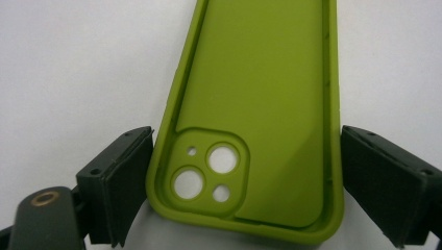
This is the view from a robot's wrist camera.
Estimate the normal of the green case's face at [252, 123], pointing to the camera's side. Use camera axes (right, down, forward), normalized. x=-0.03, y=-0.32, z=-0.95
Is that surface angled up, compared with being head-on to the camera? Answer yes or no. yes
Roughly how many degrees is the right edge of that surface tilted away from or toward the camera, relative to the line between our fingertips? toward the camera by 1 deg
